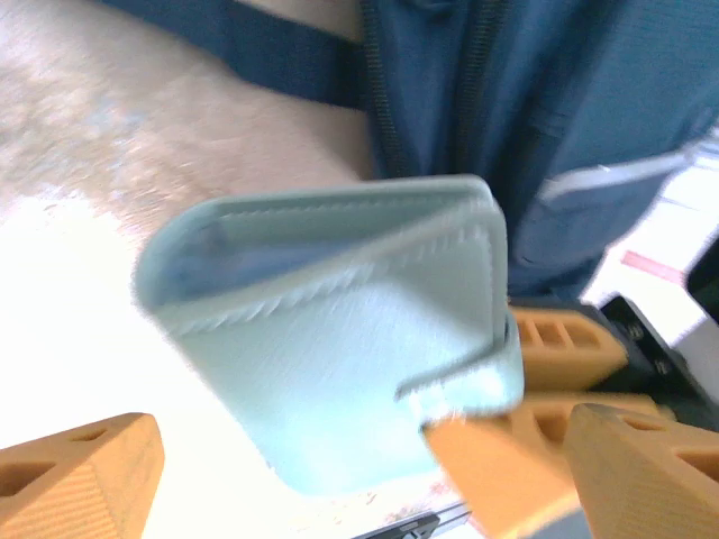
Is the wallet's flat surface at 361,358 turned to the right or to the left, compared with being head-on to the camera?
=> Right.
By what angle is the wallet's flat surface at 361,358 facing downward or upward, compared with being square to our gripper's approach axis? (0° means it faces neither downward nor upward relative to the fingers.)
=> 16° down.
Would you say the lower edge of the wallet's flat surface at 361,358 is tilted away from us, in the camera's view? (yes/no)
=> Yes.
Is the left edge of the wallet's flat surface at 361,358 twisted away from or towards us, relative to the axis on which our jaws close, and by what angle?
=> 12° towards.
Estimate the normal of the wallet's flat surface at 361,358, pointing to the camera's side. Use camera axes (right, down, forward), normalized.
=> (0.21, 0.66, -0.72)
